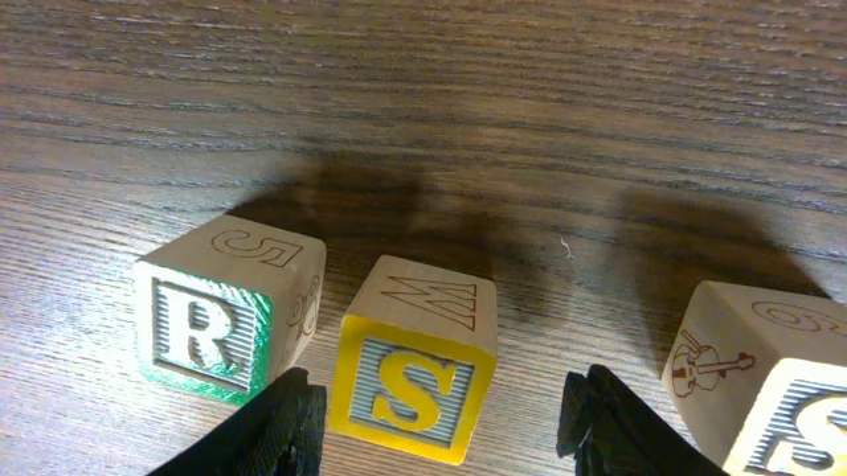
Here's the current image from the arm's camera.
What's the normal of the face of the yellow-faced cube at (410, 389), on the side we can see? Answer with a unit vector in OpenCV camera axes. (-0.14, 0.35, -0.93)
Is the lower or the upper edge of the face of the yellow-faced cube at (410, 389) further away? Lower.
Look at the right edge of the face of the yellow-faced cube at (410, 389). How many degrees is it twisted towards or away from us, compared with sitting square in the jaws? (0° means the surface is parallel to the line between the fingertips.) Towards by 8°.
